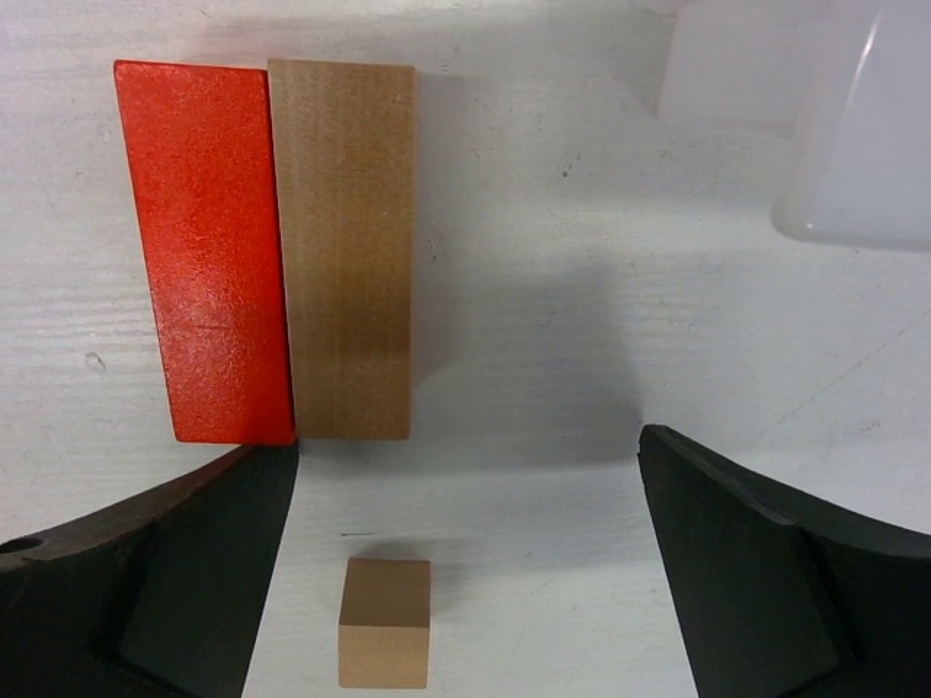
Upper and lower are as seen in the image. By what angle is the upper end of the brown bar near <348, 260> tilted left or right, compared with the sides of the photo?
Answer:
0°
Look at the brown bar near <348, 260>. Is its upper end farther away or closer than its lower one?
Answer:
Closer
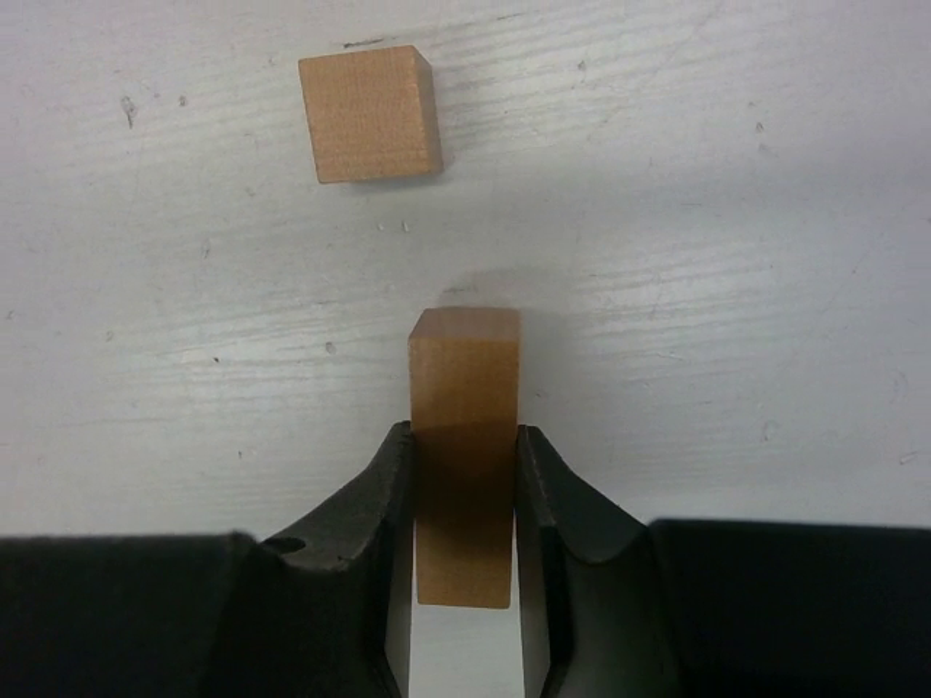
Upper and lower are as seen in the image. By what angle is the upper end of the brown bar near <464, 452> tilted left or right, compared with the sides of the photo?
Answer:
0°
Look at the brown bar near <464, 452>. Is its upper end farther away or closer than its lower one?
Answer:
Closer
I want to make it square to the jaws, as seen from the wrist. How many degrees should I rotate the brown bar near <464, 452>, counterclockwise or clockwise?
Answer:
Turn it 1° counterclockwise
